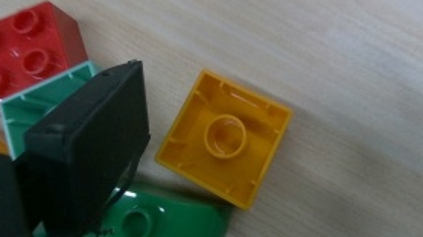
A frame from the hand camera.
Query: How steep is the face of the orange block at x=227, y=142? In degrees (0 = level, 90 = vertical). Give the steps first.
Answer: Normal (right, down, forward): [-0.12, -0.15, -0.98]
Up: [-0.16, -0.11, -0.98]
Result: 3°
